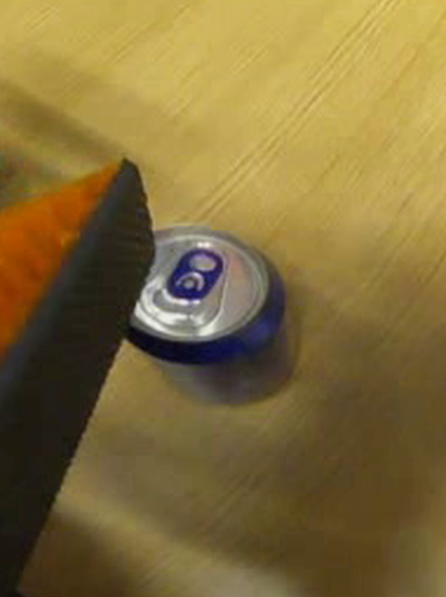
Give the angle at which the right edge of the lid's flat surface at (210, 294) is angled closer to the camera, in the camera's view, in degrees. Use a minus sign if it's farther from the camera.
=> 12
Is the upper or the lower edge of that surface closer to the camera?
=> lower
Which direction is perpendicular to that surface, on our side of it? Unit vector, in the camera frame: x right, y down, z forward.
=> [-0.18, -0.30, -0.94]
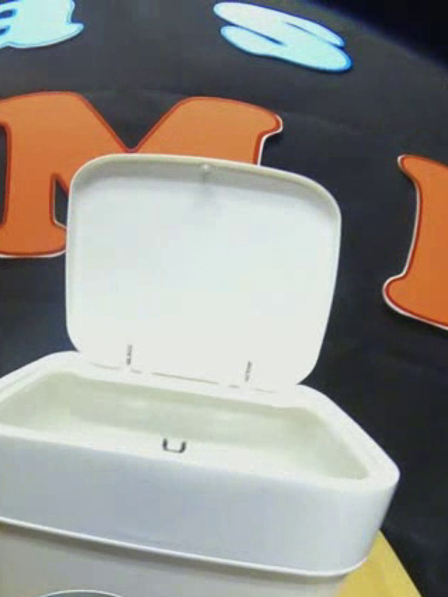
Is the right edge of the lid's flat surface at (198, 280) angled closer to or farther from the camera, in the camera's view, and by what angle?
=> 0°
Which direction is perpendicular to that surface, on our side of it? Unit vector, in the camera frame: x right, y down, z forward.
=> [0.06, 0.13, -0.99]
